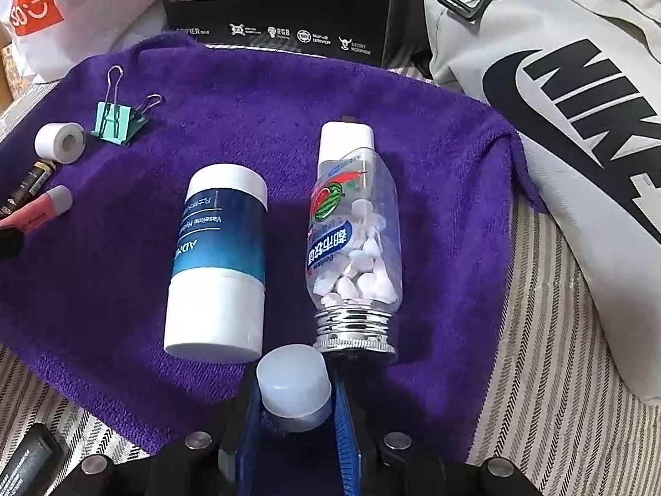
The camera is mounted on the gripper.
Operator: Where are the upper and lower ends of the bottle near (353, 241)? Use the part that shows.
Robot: (347, 121) and (354, 362)
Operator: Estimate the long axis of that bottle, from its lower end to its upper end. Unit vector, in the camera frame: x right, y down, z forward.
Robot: x=0.01, y=-0.89, z=0.45
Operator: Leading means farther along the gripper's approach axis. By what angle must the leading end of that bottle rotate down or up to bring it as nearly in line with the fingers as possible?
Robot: Turn it down by 55 degrees
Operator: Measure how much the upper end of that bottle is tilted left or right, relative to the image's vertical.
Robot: Left by 2 degrees
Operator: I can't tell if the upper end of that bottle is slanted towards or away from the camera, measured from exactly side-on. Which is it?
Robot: Away
